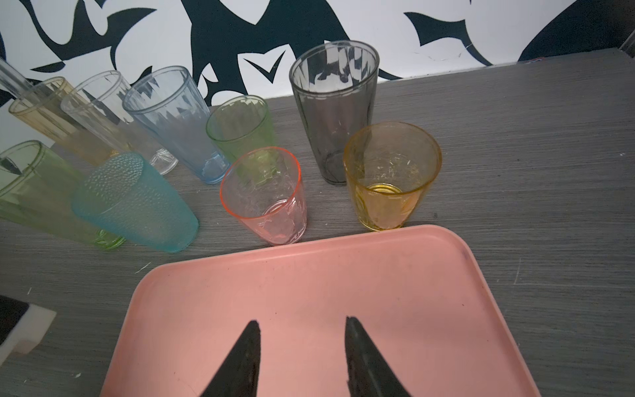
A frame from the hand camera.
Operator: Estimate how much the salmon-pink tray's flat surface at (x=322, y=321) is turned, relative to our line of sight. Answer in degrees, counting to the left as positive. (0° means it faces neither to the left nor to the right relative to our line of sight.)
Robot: 7
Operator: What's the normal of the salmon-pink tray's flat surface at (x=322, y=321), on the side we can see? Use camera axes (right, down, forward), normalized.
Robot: (-0.14, -0.55, -0.82)
